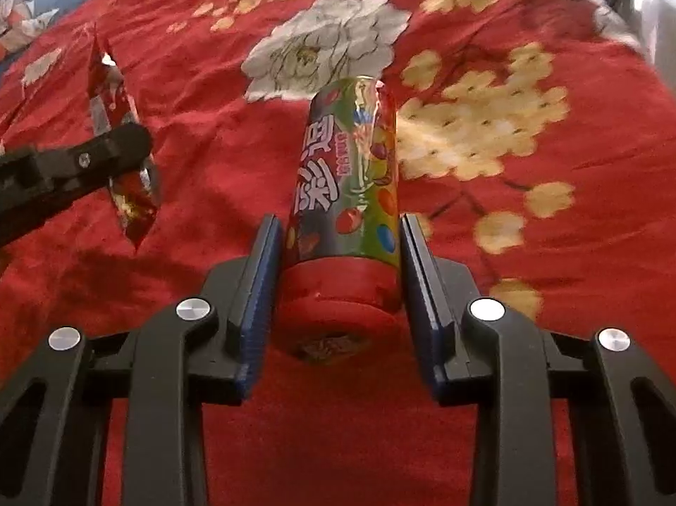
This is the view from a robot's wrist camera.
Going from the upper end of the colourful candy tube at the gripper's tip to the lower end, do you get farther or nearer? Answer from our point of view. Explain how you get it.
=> Ends: lower (332,365); upper (357,75)
Axis, upper to lower (right, down, forward): x=-0.08, y=0.85, z=-0.52
Result: nearer
